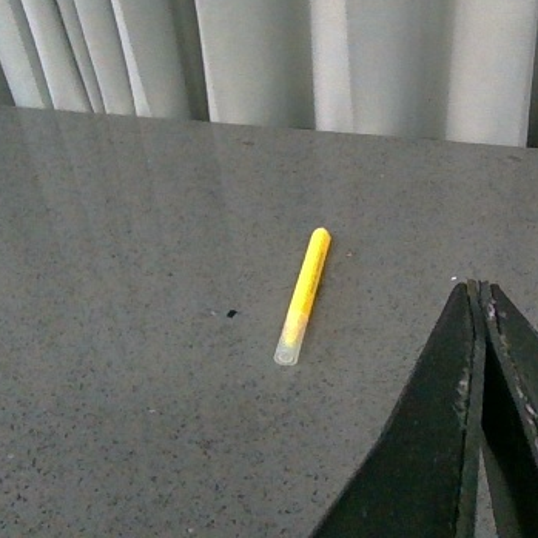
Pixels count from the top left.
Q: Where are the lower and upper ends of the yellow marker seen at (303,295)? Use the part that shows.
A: (283,365) and (323,228)
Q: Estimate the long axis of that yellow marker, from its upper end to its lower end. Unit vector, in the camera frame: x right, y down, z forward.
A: (-0.24, 0.67, -0.70)
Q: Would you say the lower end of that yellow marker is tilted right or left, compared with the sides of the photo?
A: left
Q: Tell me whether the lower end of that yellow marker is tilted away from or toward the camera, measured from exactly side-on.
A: toward
